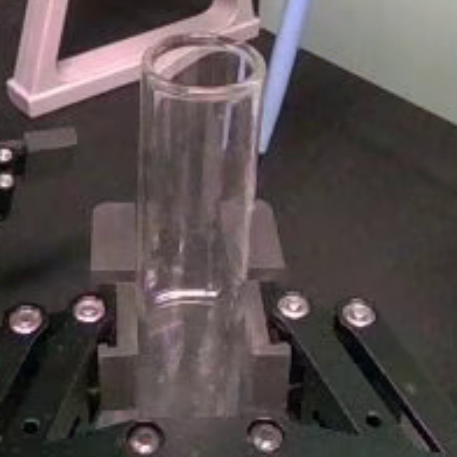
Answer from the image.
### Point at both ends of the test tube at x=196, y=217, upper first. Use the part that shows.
x=210, y=35 and x=181, y=420

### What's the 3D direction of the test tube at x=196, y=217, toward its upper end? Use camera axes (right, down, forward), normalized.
(0.09, -0.85, -0.52)

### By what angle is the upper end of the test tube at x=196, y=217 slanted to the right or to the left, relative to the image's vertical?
4 degrees right

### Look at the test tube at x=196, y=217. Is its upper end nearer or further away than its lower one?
Nearer

